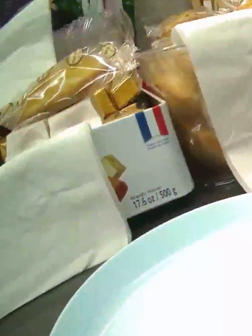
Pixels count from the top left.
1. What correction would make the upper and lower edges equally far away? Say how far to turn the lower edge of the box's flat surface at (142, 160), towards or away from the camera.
turn it 12 degrees towards the camera
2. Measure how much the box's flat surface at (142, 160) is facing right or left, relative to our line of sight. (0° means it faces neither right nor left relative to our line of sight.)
8 degrees right
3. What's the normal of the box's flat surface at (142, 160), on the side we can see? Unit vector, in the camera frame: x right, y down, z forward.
[0.10, 0.23, -0.97]
